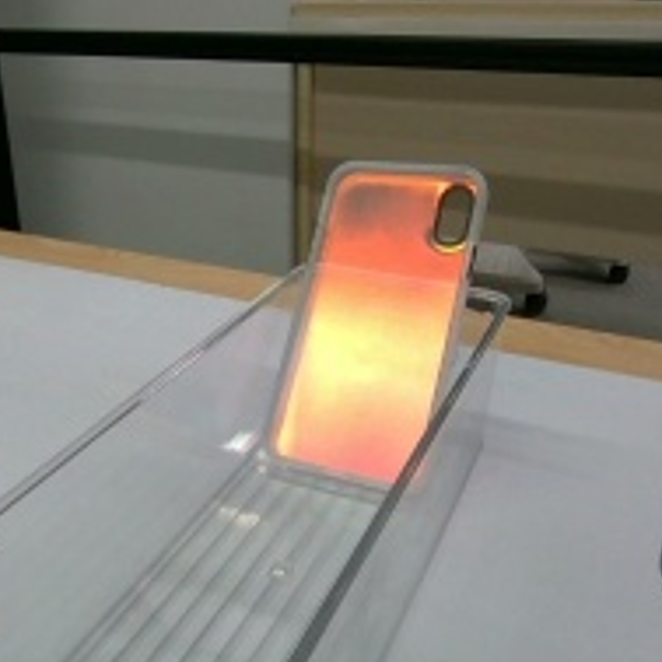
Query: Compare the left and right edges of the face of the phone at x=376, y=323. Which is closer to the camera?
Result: right
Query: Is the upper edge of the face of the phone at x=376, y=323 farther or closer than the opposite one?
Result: farther
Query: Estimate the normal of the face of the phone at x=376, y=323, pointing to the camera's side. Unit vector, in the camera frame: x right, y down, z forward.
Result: (-0.27, -0.25, -0.93)
